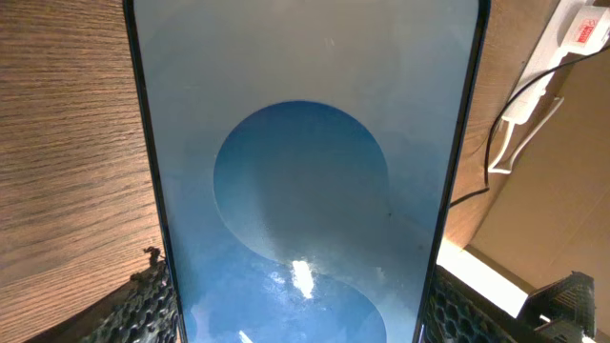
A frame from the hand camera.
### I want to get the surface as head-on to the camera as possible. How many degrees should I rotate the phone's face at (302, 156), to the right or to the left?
turn it to the right by 2°

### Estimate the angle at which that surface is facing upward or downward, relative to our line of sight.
downward by 14°

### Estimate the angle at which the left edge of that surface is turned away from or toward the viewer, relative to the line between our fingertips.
away from the viewer by 1°

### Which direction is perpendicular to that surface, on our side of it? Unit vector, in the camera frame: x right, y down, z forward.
[-0.02, 0.30, -0.96]

